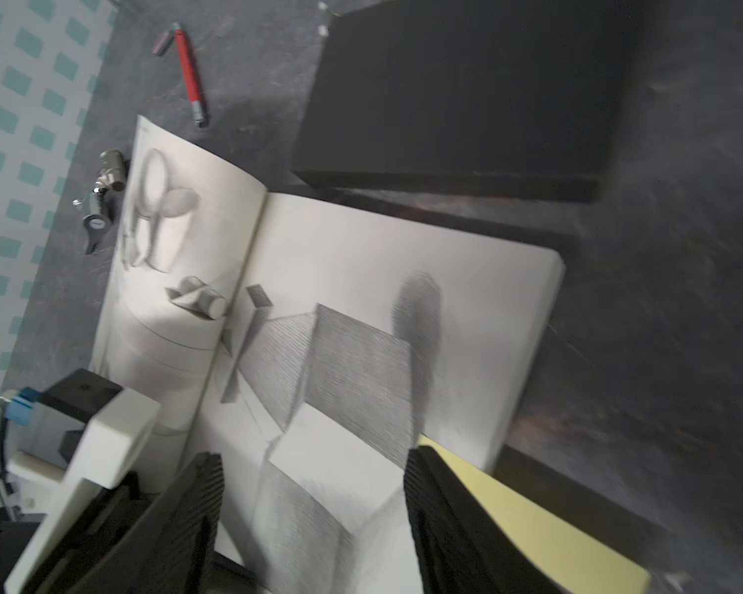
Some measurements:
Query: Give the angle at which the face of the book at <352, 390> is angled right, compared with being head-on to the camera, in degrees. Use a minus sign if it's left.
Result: -26
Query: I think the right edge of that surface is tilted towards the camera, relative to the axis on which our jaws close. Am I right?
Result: Yes.
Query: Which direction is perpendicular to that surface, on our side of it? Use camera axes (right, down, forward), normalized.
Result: x=-0.39, y=-0.16, z=-0.91
